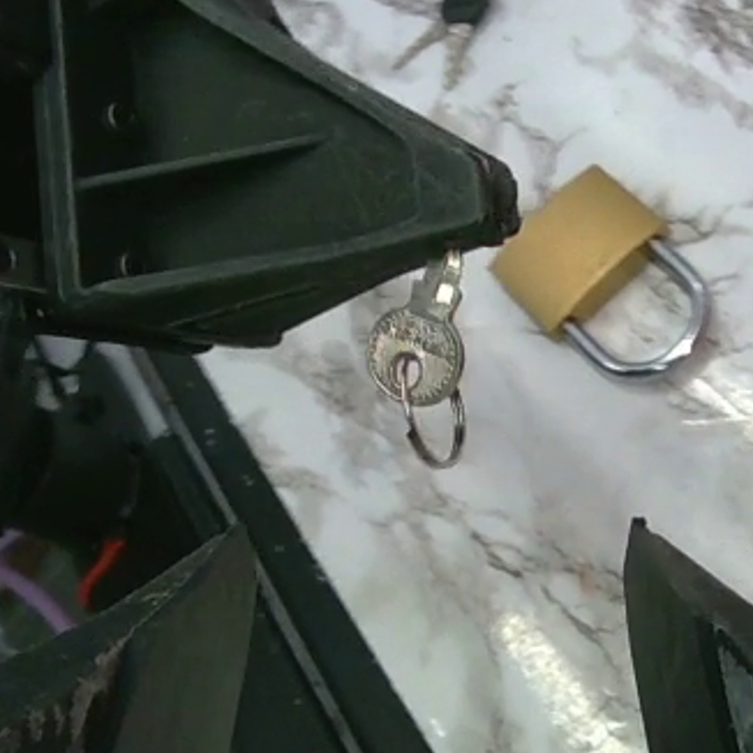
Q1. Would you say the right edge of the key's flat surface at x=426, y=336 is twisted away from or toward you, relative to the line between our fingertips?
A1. Toward me

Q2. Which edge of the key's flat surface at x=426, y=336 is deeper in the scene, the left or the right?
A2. The left edge

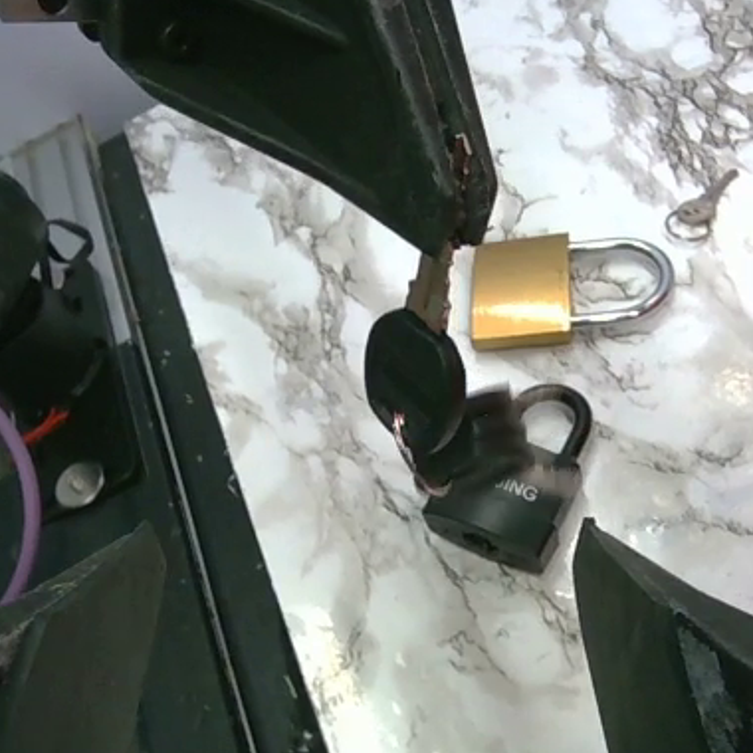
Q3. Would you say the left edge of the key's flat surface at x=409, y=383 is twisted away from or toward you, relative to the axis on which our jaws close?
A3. Away from me

